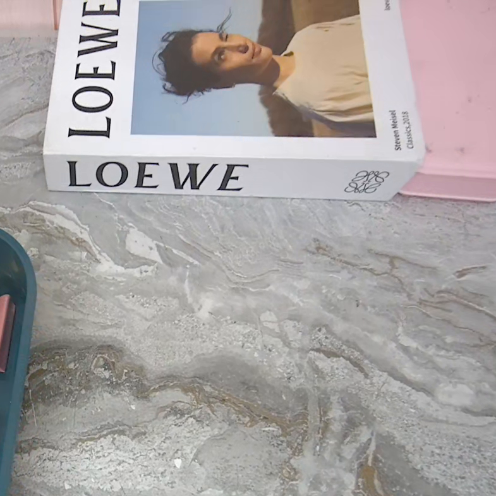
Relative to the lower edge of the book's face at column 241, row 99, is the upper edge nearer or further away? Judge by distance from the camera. Further away
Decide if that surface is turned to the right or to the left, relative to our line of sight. Right
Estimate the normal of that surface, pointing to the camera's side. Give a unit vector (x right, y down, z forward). (0.28, -0.53, -0.80)
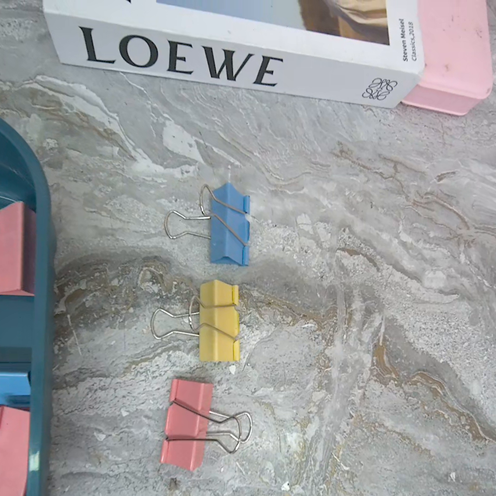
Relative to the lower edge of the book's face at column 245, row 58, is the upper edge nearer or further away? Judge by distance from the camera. Nearer
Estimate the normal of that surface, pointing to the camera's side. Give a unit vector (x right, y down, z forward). (0.06, 0.95, -0.31)
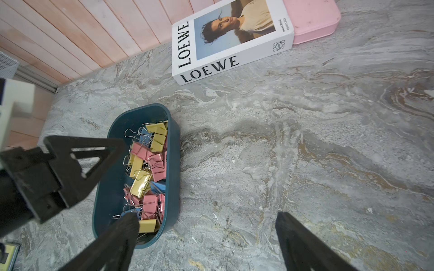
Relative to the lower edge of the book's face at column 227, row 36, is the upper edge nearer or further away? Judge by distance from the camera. Further away
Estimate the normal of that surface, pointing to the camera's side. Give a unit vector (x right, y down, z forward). (-0.28, -0.31, -0.91)
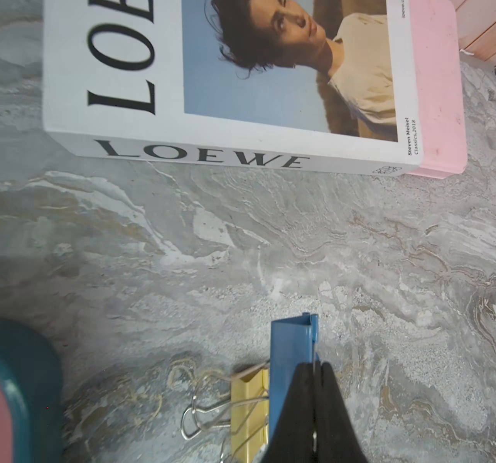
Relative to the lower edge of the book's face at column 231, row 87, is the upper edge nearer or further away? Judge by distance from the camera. Further away
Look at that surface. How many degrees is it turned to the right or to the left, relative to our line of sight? 10° right
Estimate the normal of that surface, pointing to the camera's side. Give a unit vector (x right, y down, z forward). (0.17, -0.09, -0.98)
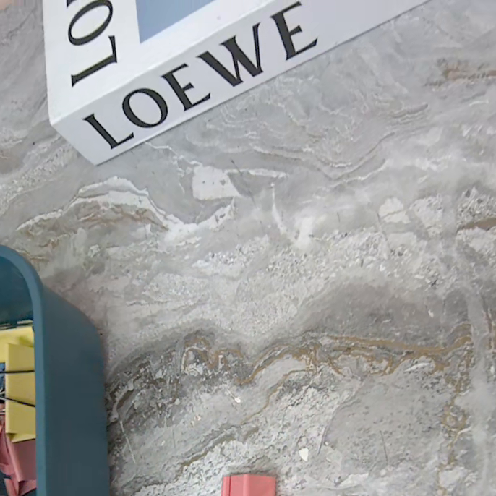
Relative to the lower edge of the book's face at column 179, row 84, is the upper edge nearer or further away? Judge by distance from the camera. Nearer
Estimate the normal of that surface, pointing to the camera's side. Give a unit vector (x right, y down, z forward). (0.12, 0.84, -0.53)
